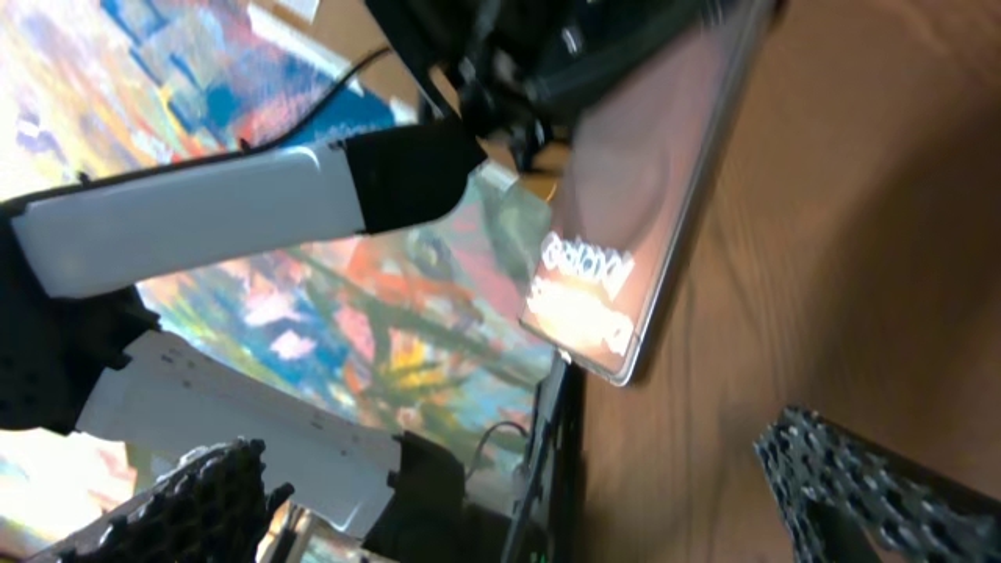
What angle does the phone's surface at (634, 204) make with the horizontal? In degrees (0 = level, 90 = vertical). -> 18 deg
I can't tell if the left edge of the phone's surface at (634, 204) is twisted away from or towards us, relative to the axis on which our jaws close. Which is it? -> away from us
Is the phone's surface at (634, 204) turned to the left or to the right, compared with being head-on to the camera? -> to the left
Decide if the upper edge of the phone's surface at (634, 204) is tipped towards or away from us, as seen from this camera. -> away from us
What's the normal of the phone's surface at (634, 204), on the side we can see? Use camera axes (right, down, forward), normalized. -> x=-0.88, y=-0.21, z=-0.42
